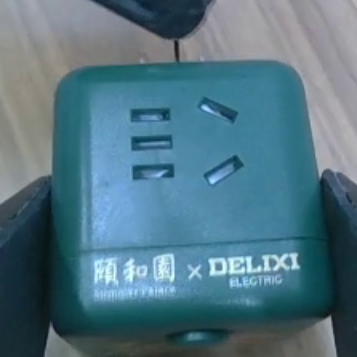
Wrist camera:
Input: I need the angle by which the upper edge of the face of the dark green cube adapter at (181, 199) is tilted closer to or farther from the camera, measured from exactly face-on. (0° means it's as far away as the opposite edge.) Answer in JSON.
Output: {"direction": "farther", "degrees": 17}
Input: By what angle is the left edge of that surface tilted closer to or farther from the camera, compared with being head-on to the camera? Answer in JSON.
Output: {"direction": "closer", "degrees": 1}
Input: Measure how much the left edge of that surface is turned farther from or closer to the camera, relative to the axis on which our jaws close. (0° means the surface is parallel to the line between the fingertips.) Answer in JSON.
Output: {"direction": "closer", "degrees": 5}
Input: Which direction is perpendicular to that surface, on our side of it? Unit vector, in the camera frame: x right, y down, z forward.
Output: x=0.02, y=-0.33, z=-0.94
